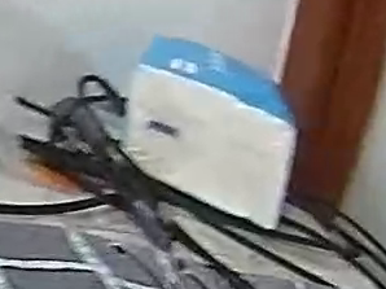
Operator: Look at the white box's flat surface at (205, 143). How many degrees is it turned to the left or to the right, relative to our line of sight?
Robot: to the left by 1°
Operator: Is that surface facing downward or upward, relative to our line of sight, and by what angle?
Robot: downward by 11°
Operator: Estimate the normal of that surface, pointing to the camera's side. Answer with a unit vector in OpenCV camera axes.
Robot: [-0.04, 0.19, -0.98]
